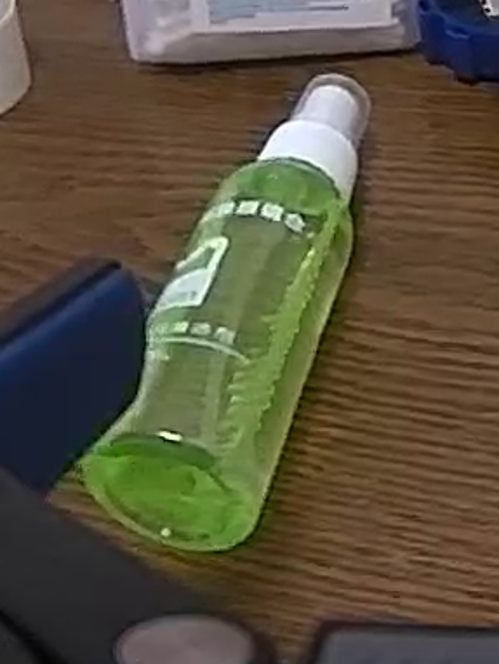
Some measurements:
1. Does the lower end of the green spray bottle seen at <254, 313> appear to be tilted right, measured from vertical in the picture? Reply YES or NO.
NO
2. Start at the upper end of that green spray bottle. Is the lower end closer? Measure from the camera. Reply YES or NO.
YES
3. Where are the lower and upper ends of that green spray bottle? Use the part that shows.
<170, 551> and <343, 74>
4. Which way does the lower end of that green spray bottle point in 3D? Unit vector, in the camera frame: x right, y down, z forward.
[-0.25, 0.68, -0.69]
